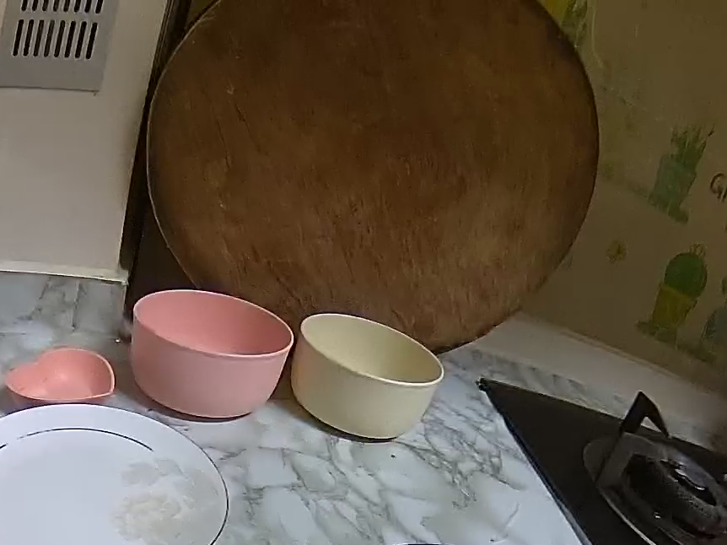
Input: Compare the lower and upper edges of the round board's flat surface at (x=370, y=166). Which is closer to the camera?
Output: upper
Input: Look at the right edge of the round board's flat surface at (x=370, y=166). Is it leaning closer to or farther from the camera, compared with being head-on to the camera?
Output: farther
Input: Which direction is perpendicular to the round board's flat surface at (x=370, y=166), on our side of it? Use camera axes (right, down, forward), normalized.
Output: [0.32, 0.39, -0.86]
